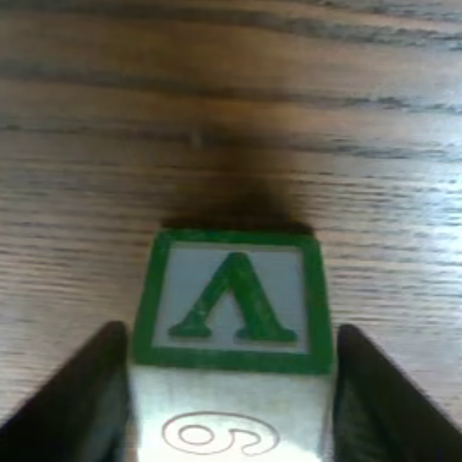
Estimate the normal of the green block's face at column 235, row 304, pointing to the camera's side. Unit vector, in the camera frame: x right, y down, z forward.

(-0.03, -0.65, -0.76)

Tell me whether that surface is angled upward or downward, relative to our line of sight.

upward

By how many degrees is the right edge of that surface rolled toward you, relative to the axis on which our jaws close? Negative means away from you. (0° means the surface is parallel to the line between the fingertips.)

2

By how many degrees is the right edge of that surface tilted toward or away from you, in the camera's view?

toward me by 2°

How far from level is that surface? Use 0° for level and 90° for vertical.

81°

